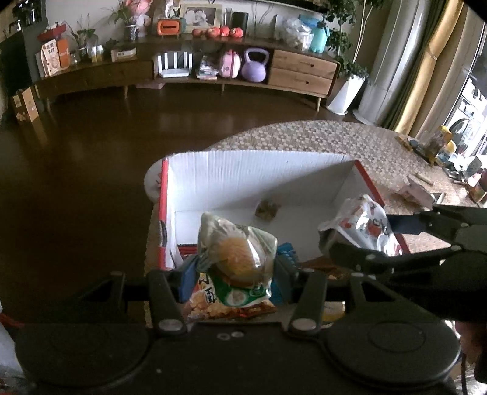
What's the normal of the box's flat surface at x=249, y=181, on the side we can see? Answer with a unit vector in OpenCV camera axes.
x=0.18, y=0.70, z=-0.69
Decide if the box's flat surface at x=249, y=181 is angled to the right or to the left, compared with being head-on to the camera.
right
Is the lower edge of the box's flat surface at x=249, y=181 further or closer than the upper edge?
further
